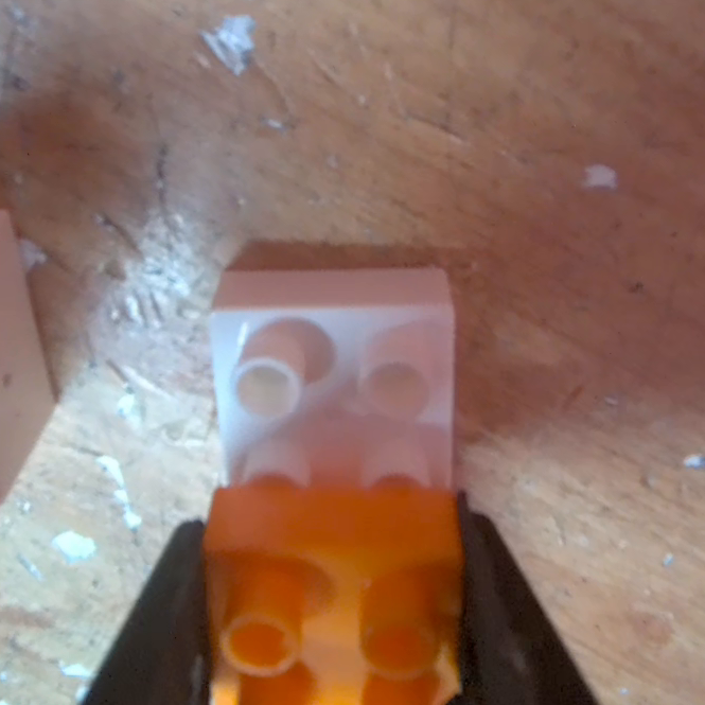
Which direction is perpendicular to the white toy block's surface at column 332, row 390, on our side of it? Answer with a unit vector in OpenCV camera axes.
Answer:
x=0.01, y=0.39, z=-0.92
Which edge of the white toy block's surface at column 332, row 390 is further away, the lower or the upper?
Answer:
lower
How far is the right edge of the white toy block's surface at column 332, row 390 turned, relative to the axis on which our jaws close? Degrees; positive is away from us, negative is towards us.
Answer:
0
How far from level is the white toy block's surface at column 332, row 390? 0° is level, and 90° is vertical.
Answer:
12 degrees
